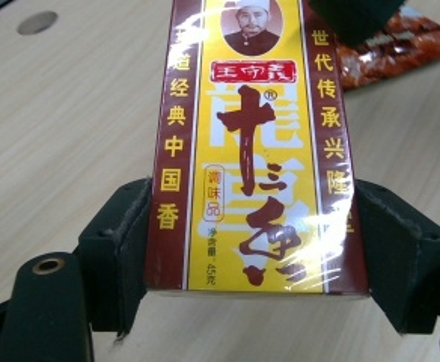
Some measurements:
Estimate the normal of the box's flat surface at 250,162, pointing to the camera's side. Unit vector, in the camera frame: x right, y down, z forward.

(-0.02, -0.37, -0.93)

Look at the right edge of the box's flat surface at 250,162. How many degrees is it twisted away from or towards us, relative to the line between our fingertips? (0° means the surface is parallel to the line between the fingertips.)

Towards by 1°

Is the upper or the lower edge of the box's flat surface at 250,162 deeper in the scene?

Upper

